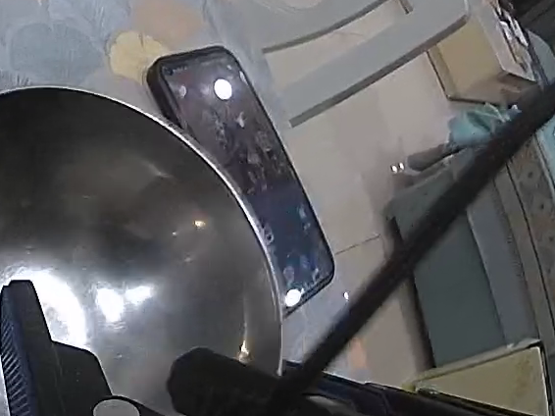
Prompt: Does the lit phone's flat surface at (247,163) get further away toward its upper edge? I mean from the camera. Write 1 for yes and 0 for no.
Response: 1

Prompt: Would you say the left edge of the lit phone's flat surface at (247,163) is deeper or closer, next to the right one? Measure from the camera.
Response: closer

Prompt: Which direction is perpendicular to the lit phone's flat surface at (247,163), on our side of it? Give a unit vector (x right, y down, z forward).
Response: (0.71, -0.34, -0.62)

